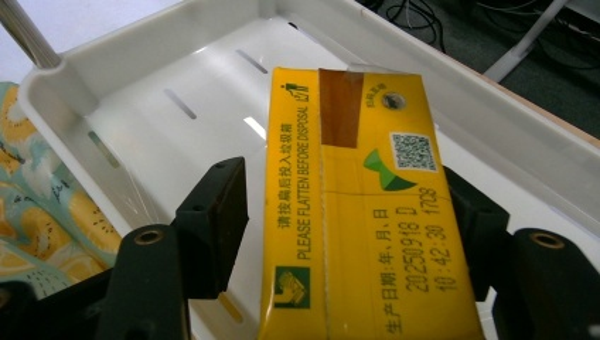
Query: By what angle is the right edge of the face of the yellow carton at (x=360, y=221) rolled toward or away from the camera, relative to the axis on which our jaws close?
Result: Away from the camera by 3°.
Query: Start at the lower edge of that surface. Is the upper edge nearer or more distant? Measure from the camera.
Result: More distant.
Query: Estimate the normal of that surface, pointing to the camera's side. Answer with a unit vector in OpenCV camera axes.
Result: (0.07, -0.48, -0.87)
